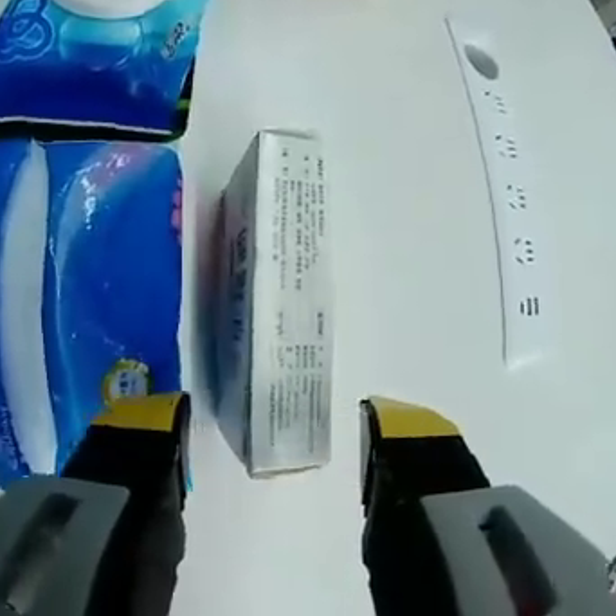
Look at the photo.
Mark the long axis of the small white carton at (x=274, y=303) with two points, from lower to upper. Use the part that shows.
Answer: (x=275, y=474) and (x=274, y=130)
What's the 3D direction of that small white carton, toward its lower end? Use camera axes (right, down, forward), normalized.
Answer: (0.02, 1.00, -0.03)
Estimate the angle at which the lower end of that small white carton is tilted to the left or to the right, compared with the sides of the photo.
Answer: 0 degrees
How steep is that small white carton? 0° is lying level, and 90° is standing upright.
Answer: 1 degree
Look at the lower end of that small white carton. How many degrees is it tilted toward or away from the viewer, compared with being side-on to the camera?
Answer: Toward the viewer by 3 degrees
